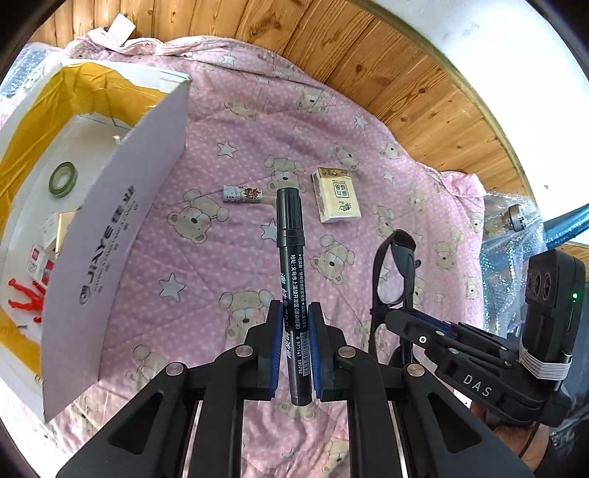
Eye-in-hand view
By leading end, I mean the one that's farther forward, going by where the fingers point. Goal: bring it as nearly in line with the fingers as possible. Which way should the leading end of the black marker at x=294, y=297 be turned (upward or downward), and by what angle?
turn it down by 71°
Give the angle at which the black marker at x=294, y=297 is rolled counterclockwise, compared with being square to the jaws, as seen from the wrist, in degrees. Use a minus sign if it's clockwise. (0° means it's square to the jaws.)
5
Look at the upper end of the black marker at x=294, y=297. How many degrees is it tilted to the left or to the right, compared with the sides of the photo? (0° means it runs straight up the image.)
left by 4°
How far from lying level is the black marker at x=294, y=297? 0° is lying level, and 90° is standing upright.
9°
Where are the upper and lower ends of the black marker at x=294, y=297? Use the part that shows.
x=286, y=187 and x=302, y=406
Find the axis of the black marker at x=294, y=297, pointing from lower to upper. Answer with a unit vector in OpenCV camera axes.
(-0.07, -0.99, 0.10)
